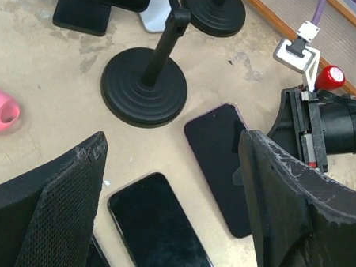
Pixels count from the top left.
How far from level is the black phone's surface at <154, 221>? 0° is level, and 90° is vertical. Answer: 1°
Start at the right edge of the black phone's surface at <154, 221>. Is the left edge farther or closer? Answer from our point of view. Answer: closer
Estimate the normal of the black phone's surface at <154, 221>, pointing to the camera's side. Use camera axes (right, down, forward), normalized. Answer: [0.31, -0.35, -0.88]
